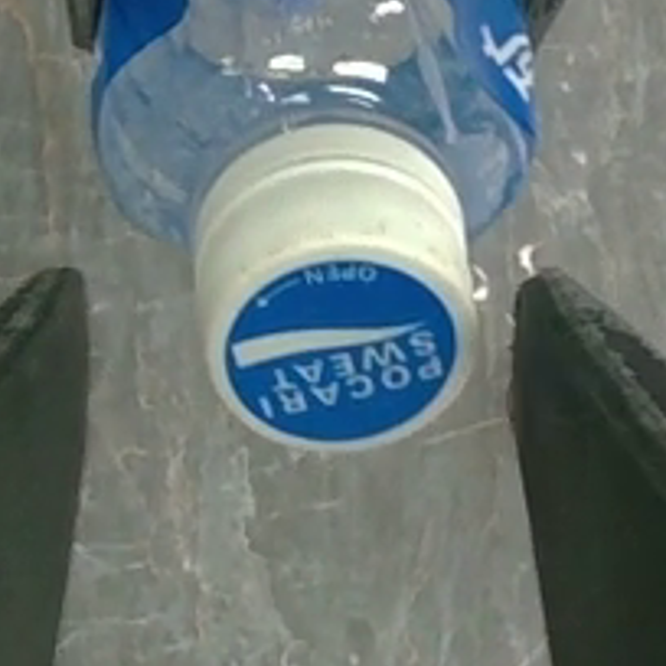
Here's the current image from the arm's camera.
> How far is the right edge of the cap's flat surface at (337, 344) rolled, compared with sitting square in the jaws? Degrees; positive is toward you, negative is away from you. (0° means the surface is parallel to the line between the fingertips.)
-5
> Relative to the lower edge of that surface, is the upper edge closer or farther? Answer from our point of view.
closer
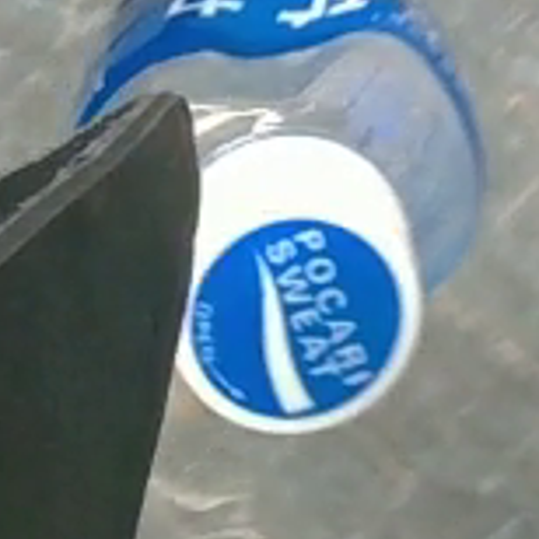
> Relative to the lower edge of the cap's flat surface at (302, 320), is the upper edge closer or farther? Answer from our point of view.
closer
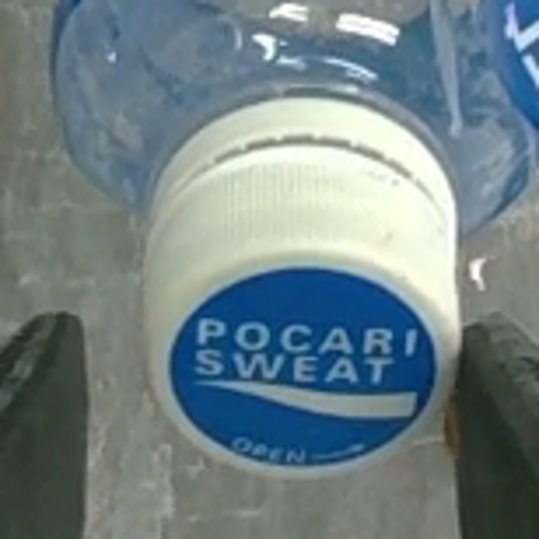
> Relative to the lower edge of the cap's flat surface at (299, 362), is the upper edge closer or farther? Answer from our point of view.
closer
